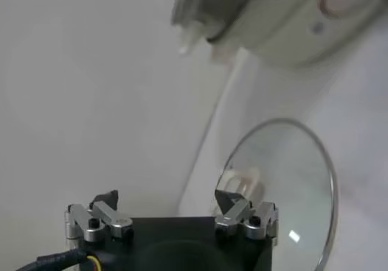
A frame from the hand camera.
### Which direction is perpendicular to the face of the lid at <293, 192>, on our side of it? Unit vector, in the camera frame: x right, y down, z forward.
[-0.90, -0.31, -0.31]

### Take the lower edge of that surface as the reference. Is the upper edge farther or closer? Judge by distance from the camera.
Farther.

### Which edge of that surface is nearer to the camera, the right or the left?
The right edge.

